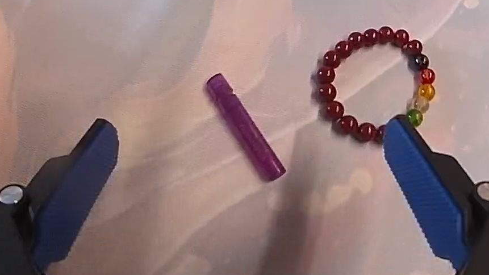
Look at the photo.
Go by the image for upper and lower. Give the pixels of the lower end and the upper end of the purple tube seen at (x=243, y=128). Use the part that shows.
(x=276, y=179) and (x=211, y=77)
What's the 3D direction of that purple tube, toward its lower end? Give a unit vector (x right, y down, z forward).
[0.52, 0.84, -0.17]
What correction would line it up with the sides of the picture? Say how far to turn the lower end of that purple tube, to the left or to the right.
turn it 33° left
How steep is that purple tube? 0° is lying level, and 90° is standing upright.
3°
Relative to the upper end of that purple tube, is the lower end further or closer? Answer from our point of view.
closer
